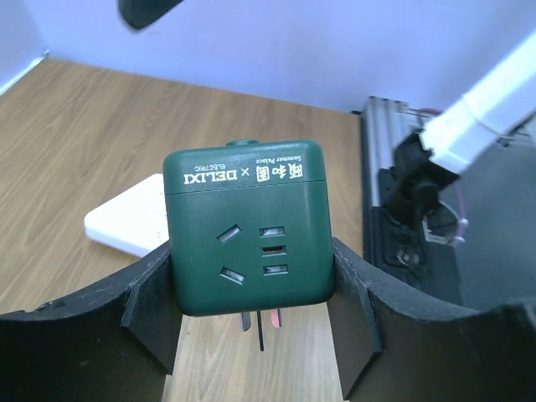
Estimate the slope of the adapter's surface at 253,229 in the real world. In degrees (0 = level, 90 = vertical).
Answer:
39°.
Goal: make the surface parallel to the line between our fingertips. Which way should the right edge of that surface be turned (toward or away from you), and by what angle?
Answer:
Turn it toward me by 5°.
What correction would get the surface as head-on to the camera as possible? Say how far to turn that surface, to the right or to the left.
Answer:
Turn it left by 1°.
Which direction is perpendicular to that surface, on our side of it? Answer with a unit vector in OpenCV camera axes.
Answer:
(0.07, 0.00, -1.00)
